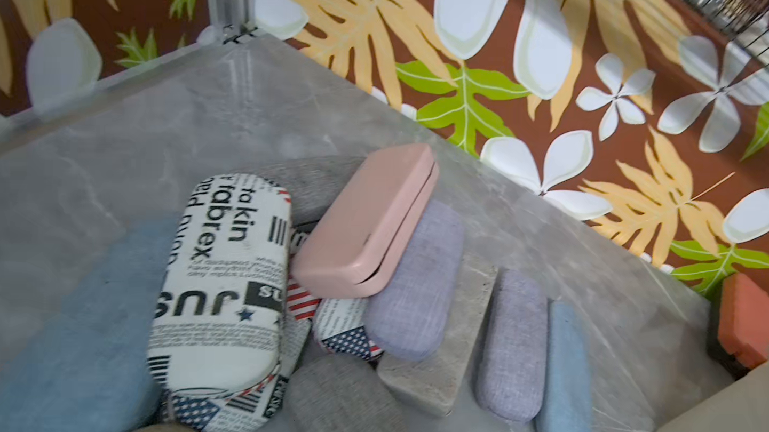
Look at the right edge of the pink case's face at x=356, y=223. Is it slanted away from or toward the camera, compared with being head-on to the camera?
Toward
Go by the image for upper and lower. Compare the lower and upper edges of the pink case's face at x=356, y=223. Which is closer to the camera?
Lower
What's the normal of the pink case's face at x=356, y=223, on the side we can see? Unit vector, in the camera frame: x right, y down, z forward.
x=-0.32, y=-0.79, z=-0.52
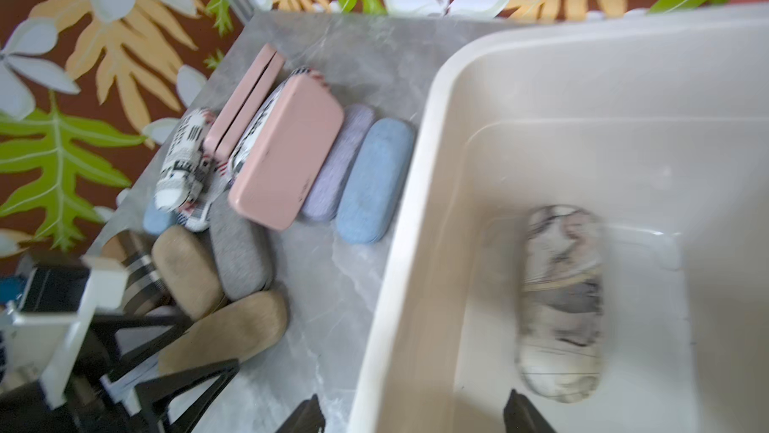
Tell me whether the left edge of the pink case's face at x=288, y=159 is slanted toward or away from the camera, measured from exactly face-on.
Toward
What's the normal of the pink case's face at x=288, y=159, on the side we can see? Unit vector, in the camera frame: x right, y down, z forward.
x=0.67, y=0.24, z=-0.70
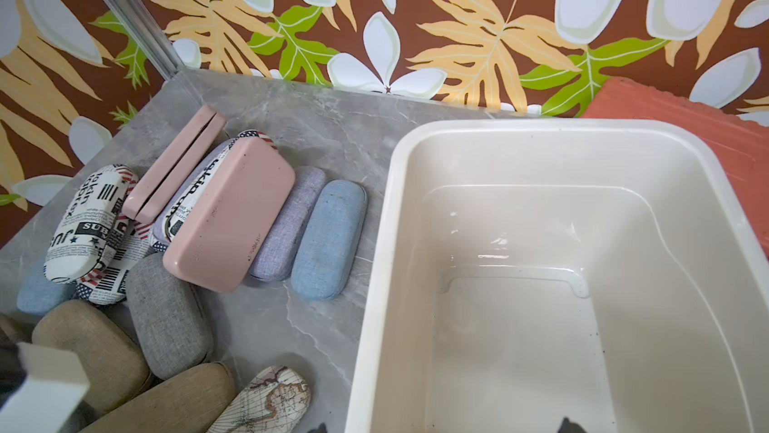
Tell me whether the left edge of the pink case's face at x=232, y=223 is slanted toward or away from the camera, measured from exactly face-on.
Toward
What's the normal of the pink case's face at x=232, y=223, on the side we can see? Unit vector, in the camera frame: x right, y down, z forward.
x=0.79, y=0.10, z=-0.61
